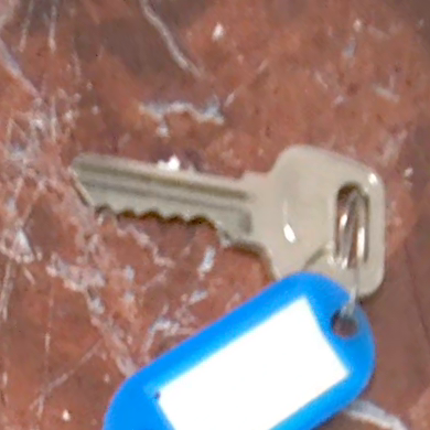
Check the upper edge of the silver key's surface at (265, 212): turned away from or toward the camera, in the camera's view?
away from the camera

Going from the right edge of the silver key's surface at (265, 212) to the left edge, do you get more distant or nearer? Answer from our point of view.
nearer

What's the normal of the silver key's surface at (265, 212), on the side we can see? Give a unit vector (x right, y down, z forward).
[0.29, -0.57, -0.77]

